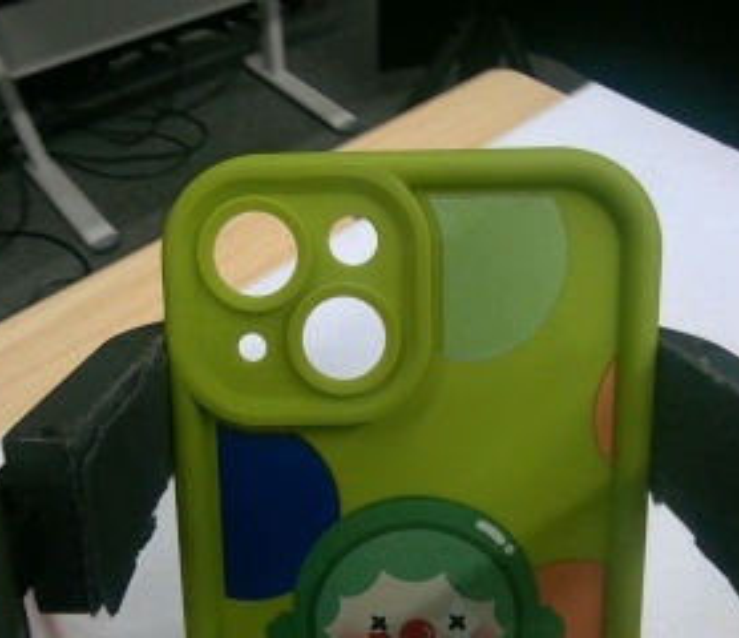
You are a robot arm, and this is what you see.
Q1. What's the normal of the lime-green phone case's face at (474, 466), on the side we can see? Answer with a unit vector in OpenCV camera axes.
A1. [0.04, 0.12, -0.99]

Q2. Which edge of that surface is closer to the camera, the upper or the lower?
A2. the upper edge

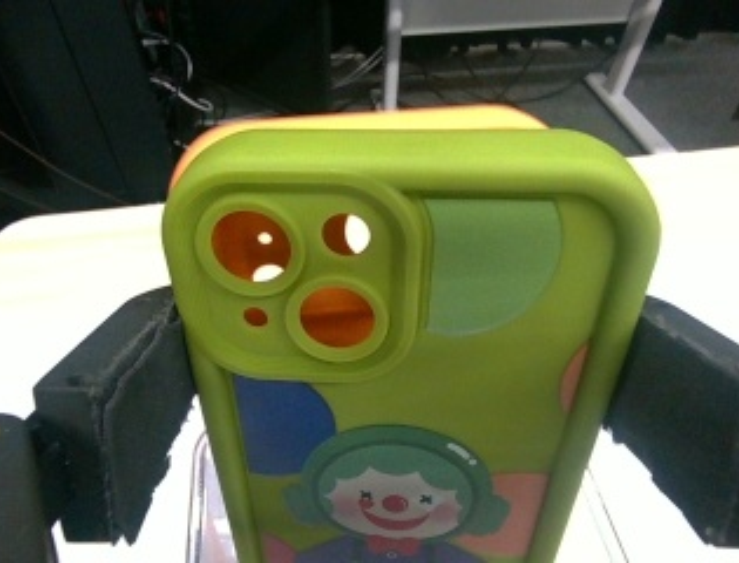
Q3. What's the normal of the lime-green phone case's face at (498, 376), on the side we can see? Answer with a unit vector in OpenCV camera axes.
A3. [0.00, 0.43, -0.90]

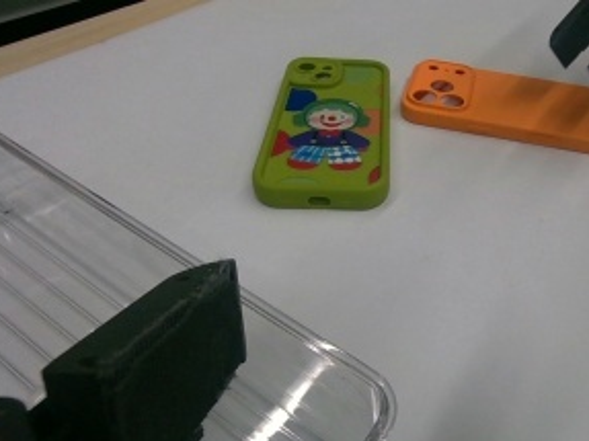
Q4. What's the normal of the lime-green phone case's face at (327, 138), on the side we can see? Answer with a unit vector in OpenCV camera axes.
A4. [-0.12, -0.70, -0.70]

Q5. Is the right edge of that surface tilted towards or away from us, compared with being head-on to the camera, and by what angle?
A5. towards us by 5°

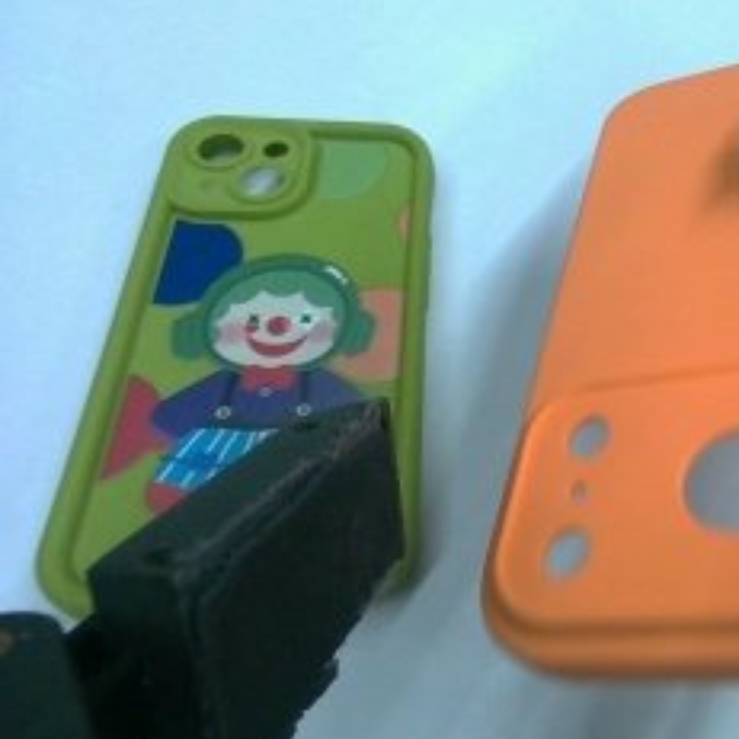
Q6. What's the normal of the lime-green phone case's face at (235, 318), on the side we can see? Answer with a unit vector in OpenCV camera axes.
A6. [-0.17, -0.51, -0.84]

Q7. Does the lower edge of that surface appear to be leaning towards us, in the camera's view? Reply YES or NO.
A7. YES

